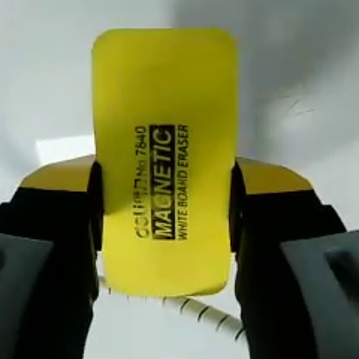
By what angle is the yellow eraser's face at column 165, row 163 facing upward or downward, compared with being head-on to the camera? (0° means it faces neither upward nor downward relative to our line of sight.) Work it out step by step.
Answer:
Normal (right, down, forward): x=0.02, y=0.33, z=-0.94
Result: down by 17 degrees
